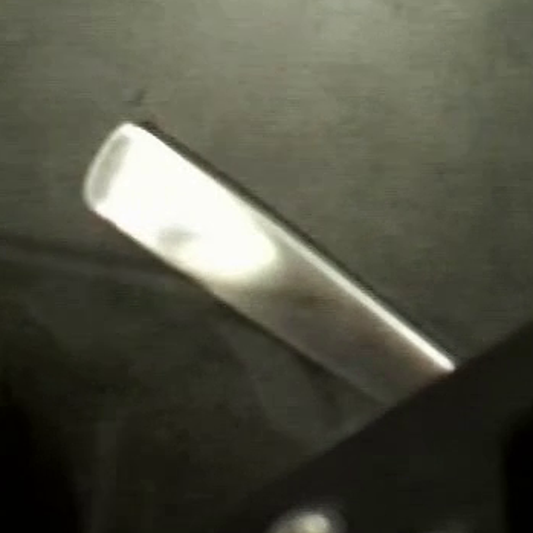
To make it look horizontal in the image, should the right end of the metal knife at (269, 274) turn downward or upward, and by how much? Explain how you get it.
Ends: right (434, 393); left (95, 148)
Result: turn it 36° up
